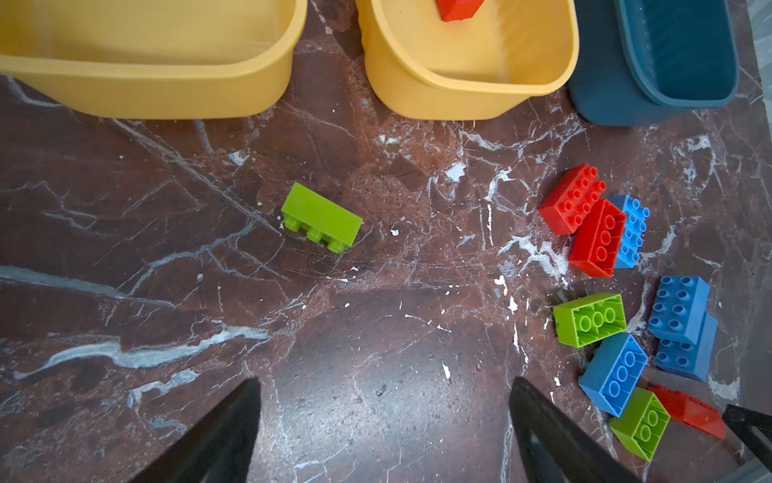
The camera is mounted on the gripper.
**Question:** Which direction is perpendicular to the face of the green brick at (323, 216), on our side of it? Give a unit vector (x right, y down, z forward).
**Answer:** (0.29, -0.09, -0.95)

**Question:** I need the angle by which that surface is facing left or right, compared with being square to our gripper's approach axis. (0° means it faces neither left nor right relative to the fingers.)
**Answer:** right by 18 degrees

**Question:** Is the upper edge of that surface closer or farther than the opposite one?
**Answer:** farther

